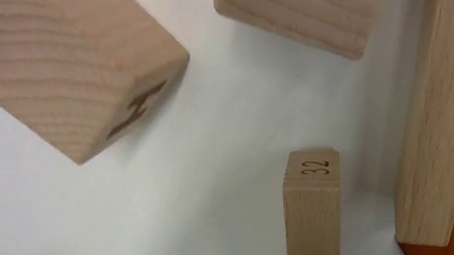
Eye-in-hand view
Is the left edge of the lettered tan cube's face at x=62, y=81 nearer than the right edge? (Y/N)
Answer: N
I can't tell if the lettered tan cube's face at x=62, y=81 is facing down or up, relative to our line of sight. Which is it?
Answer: Down.
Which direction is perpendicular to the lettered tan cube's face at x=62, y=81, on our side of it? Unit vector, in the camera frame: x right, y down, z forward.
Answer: [-0.31, 0.33, -0.89]
